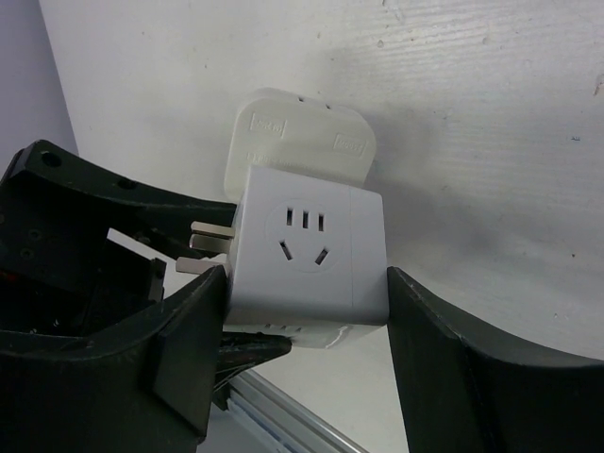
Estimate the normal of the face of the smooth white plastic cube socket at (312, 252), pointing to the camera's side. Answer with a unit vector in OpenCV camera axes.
[0.27, -0.47, -0.84]

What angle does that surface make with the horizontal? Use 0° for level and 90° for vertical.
76 deg.

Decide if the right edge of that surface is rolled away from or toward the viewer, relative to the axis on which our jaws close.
Away from the viewer.

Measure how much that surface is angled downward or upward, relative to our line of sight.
26 deg upward.

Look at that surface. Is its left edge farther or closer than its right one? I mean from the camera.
Closer.

